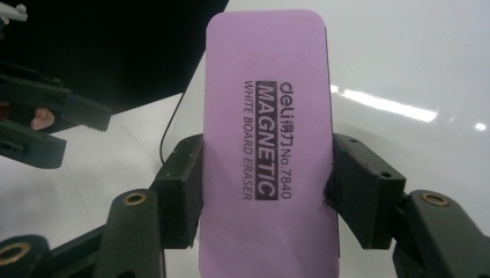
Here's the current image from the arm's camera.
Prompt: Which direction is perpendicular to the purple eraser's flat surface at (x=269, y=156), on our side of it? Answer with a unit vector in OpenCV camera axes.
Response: x=-0.05, y=-0.10, z=-0.99

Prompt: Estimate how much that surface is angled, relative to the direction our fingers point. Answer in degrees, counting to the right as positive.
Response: -4

